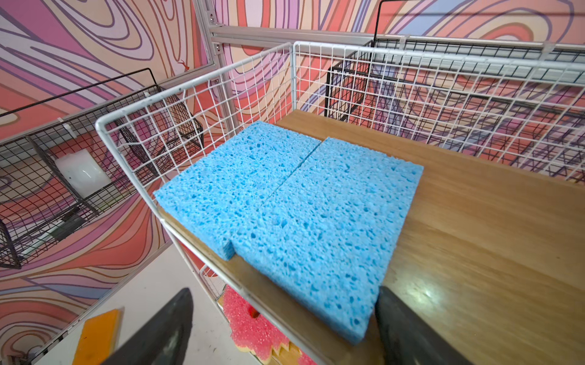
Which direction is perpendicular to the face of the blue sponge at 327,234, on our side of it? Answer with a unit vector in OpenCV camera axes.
(-0.02, -0.75, -0.66)
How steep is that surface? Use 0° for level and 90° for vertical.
1°
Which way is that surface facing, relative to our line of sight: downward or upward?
up
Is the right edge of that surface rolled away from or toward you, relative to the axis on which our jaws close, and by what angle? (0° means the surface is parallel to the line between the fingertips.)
3° toward
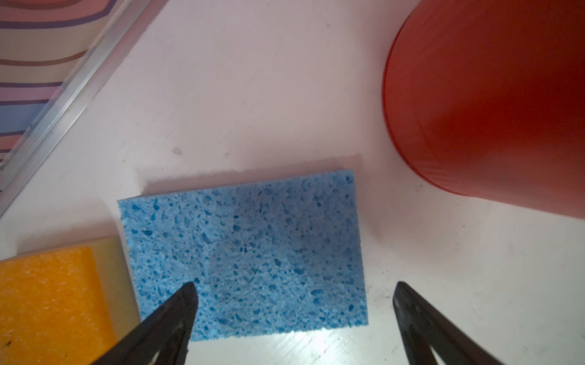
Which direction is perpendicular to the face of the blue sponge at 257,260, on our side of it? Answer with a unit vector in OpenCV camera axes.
(-0.04, 0.15, -0.99)
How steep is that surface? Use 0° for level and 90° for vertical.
2°
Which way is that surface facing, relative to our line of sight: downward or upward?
down
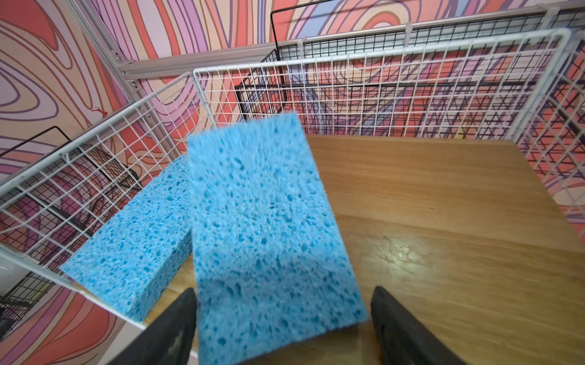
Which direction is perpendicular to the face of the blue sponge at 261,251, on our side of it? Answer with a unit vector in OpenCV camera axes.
(0.09, -0.37, -0.93)
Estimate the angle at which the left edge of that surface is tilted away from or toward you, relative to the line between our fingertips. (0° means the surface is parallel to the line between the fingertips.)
2° toward
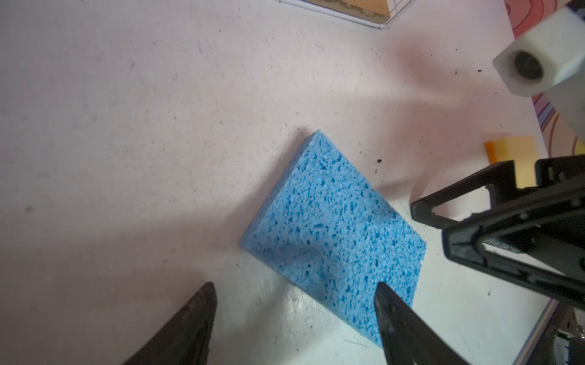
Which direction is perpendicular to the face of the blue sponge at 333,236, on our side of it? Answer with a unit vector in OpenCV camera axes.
(0.46, -0.15, -0.88)
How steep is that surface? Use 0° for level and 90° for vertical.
0°
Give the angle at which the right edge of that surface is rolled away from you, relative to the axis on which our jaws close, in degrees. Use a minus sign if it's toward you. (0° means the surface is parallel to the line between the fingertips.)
27
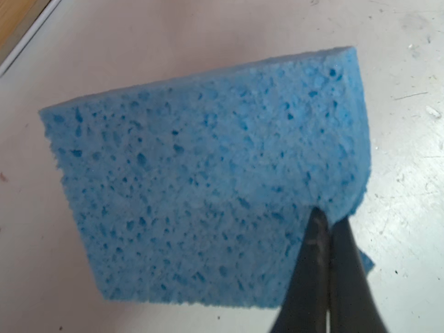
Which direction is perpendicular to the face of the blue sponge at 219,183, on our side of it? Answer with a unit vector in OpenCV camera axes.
(-0.48, 0.42, -0.77)
